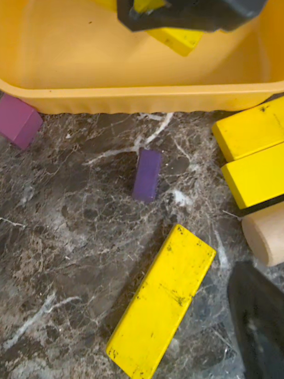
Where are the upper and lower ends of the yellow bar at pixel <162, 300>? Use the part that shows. <195, 236> and <124, 373>
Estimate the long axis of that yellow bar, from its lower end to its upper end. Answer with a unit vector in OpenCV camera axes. x=0.54, y=-0.83, z=0.14
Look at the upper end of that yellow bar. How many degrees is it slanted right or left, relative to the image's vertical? 28° right.
